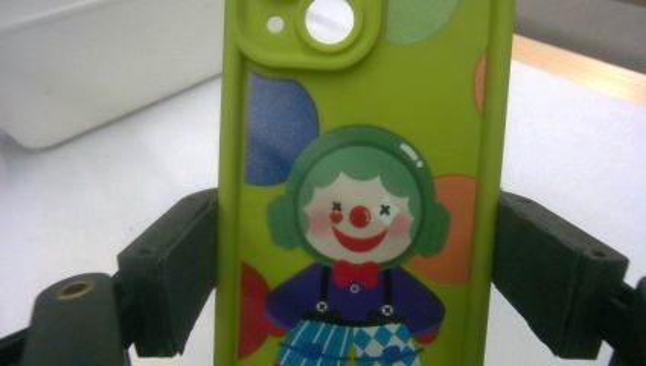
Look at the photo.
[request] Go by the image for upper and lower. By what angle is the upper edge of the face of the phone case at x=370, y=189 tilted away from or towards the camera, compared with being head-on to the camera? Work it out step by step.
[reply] Normal (right, down, forward): (-0.01, 0.12, -0.99)
Result: 8 degrees towards the camera
